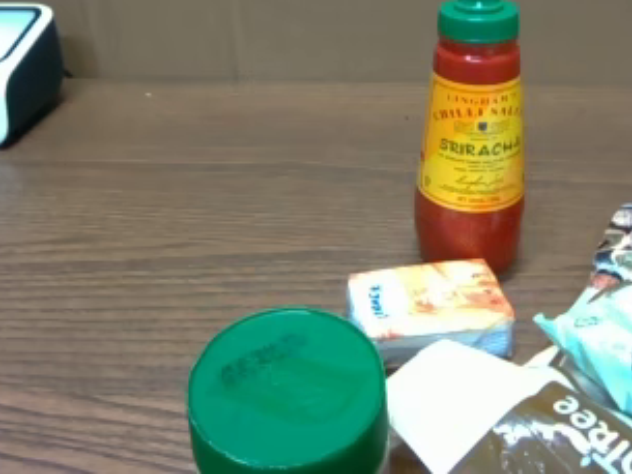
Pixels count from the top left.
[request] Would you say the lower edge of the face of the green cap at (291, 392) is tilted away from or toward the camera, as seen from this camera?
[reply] toward the camera
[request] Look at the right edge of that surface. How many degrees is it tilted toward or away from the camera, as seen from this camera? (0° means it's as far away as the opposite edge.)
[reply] toward the camera by 3°
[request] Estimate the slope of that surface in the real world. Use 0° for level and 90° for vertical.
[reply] 2°
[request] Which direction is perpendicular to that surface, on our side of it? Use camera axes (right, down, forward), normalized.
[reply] [-0.01, -0.79, -0.61]
